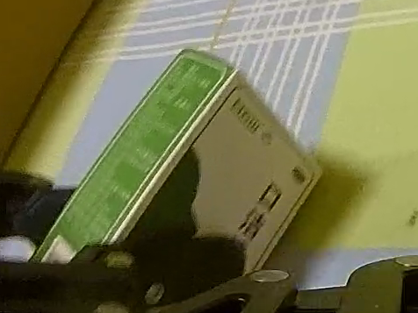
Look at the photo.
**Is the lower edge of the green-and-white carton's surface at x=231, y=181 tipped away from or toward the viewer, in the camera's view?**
Away

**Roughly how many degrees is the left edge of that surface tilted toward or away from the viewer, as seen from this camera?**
Toward by 38°

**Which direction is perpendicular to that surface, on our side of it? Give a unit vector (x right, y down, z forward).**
[0.56, 0.27, -0.79]

